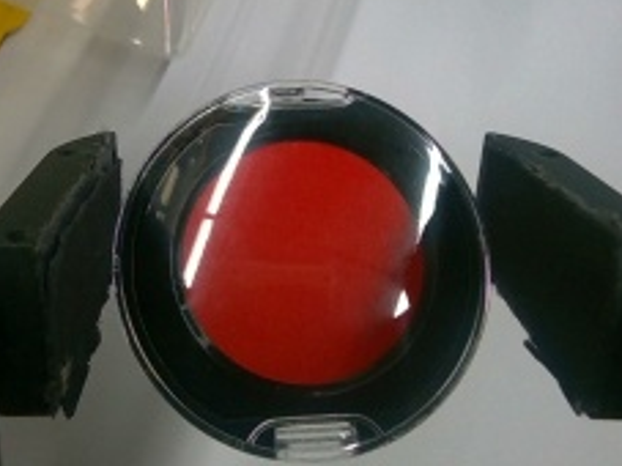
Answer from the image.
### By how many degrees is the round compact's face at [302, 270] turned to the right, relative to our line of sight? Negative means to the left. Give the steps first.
Normal (right, down, forward): x=0.12, y=-0.15, z=-0.98
Result: 6

